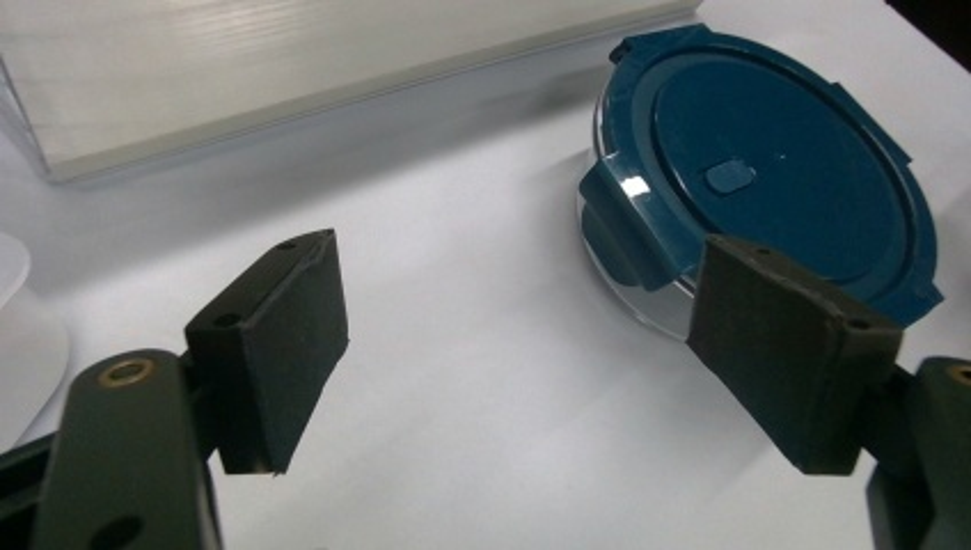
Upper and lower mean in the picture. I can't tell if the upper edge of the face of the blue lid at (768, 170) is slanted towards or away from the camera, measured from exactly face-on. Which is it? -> Away
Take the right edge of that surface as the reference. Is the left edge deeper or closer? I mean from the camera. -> Closer
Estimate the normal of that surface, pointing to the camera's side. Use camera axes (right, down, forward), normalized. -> [0.24, -0.42, -0.87]
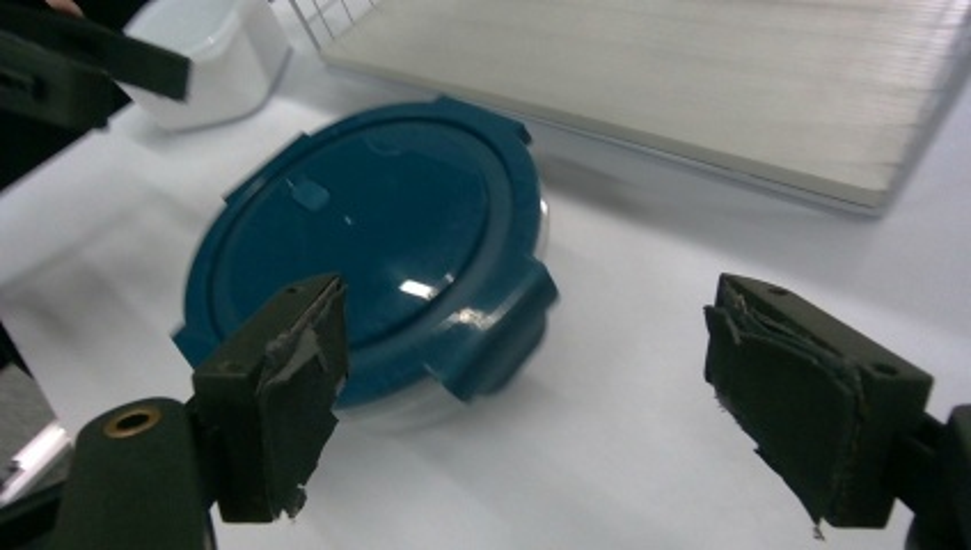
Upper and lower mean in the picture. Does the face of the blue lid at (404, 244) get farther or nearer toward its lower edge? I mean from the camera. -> Nearer
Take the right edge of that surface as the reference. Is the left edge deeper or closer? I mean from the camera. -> Deeper
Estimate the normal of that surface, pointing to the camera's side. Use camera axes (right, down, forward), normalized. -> [-0.26, -0.56, -0.79]
